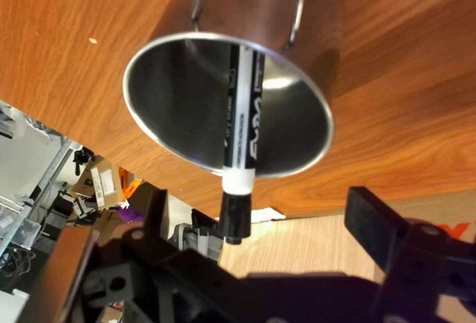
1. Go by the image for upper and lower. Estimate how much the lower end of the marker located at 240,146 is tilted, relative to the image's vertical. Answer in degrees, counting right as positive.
-4
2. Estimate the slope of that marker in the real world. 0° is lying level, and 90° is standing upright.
52°
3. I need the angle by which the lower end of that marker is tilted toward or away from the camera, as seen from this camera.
away from the camera by 3°
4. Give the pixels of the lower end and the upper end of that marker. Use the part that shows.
234,244 and 247,45
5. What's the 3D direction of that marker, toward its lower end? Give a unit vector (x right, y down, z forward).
[-0.06, 0.99, 0.10]
